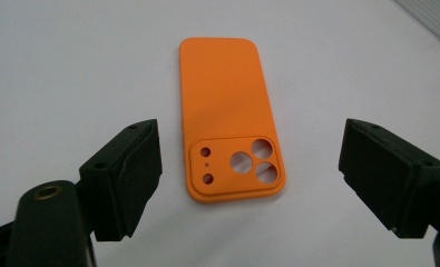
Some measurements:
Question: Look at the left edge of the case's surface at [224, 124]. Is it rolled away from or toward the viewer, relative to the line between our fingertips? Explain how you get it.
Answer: Normal (right, down, forward): [0.10, -0.43, -0.90]
Line between the fingertips: [1.00, 0.00, -0.07]
Result: Toward the viewer.

